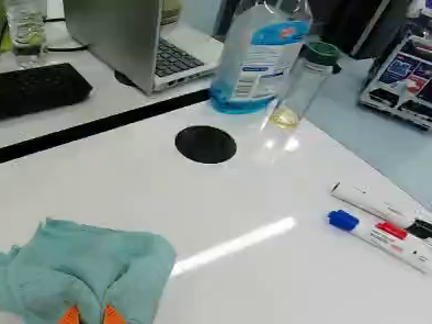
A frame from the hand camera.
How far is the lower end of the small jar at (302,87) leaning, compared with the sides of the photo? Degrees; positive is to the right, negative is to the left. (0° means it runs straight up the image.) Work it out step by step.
Ends: lower (280,126); upper (325,42)
Result: -28
